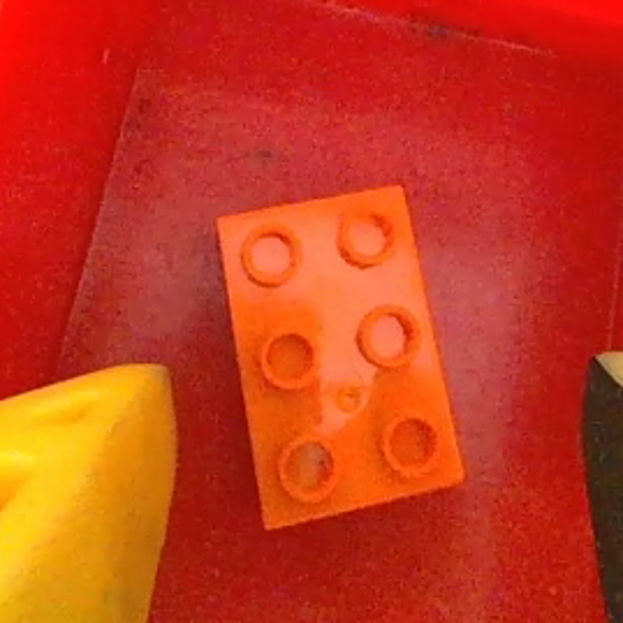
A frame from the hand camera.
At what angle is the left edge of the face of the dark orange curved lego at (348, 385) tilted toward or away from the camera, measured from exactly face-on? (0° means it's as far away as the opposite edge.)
5° toward the camera
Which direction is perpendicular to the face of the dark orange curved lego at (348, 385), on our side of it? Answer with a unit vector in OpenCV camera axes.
(0.05, -0.06, -1.00)
